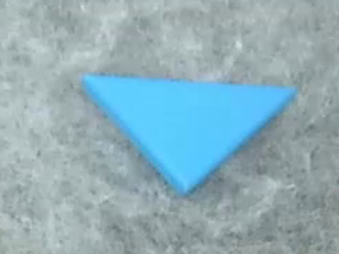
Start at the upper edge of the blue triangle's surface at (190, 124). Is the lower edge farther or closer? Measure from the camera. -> Closer
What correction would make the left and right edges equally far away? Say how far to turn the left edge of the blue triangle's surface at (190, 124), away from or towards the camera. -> Turn it 8 deg away from the camera
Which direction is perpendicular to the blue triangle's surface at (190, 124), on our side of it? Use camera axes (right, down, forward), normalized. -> [0.09, -0.34, -0.94]
